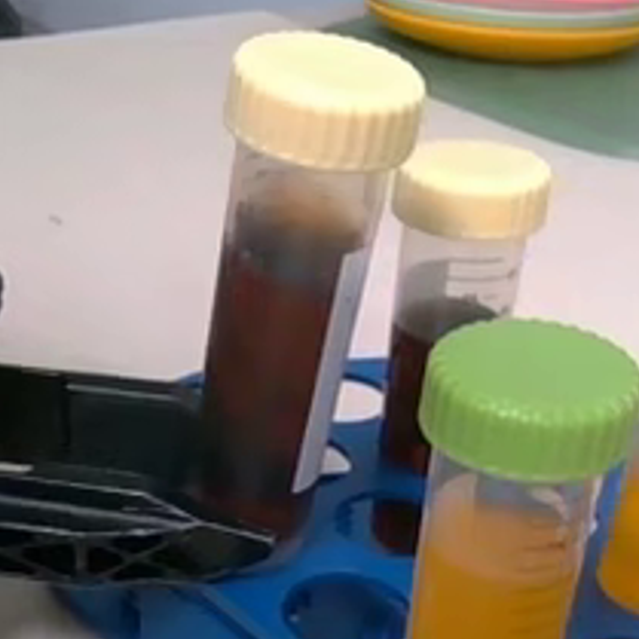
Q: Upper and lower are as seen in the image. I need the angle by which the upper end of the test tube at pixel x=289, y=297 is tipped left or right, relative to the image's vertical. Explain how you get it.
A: Ends: upper x=333, y=36; lower x=249, y=537
Result: 9 deg right.
